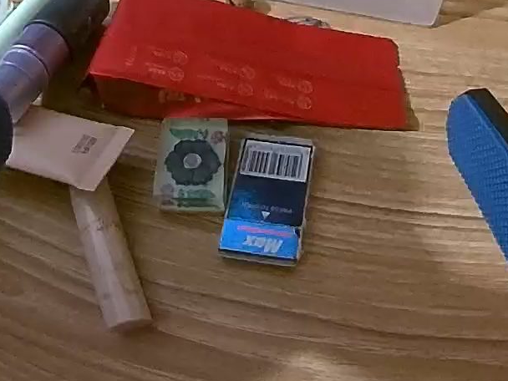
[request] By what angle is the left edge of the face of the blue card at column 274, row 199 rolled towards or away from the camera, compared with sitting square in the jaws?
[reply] away by 3 degrees
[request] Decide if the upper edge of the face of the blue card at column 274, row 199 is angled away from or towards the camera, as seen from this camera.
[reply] away
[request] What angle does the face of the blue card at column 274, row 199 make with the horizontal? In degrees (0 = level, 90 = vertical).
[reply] 2 degrees
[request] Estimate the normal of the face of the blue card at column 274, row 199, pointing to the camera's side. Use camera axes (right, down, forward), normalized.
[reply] [-0.01, -0.43, -0.90]
